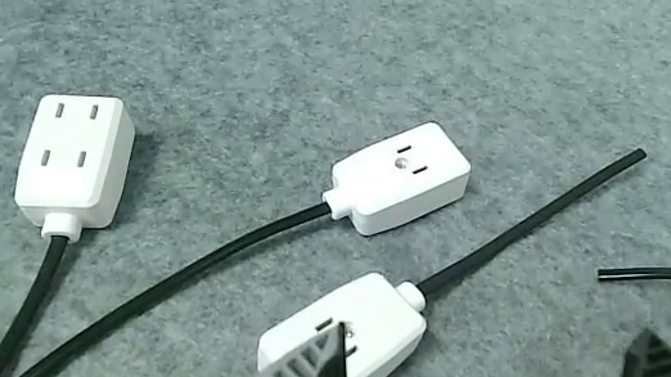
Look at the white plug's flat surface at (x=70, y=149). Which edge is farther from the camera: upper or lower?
Upper.
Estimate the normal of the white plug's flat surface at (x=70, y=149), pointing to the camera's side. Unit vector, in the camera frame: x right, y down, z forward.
(0.03, -0.55, -0.83)
